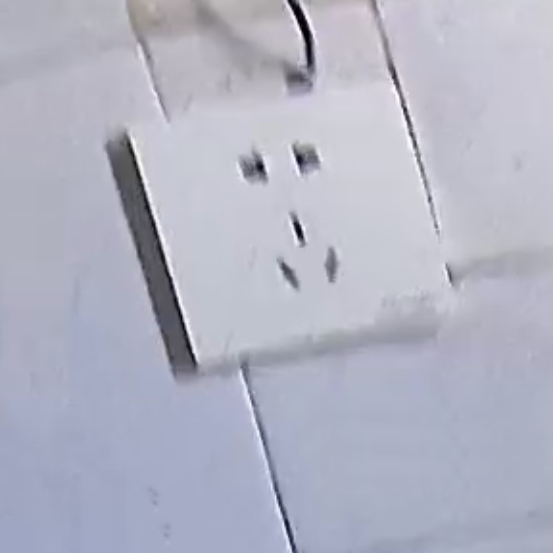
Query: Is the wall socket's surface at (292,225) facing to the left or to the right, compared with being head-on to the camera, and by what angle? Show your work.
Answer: Normal (right, down, forward): x=0.05, y=-0.08, z=-1.00
Result: to the right by 3 degrees
